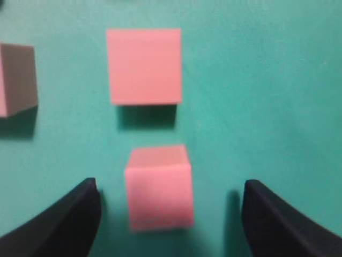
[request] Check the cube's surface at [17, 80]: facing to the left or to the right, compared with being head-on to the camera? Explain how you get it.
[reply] Normal (right, down, forward): [1.00, 0.03, 0.03]
Result: To the right.
